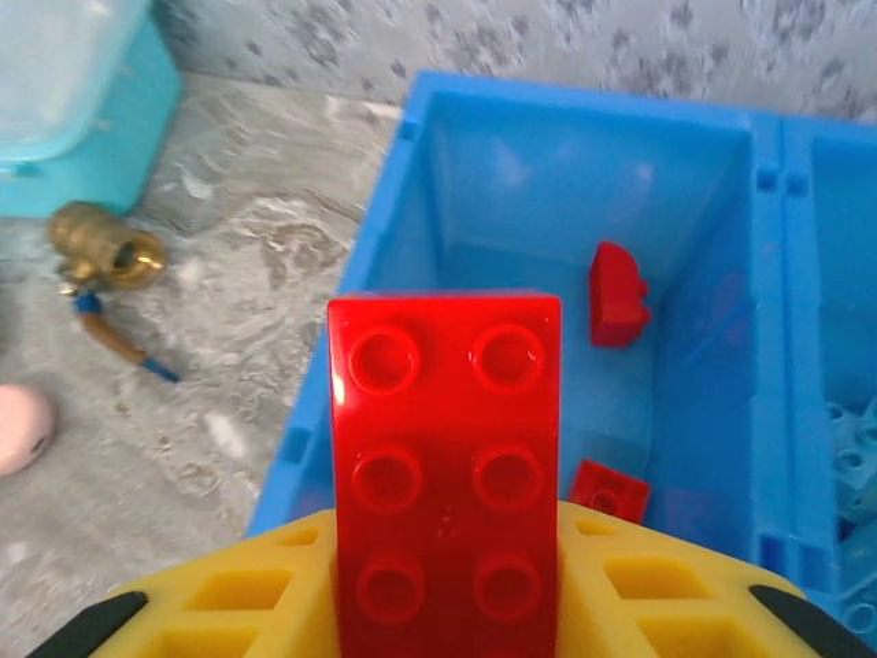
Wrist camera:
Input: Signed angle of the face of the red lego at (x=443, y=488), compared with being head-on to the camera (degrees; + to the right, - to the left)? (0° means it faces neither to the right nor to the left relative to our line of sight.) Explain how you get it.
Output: Normal (right, down, forward): (0.01, 0.11, -0.99)
Result: 1
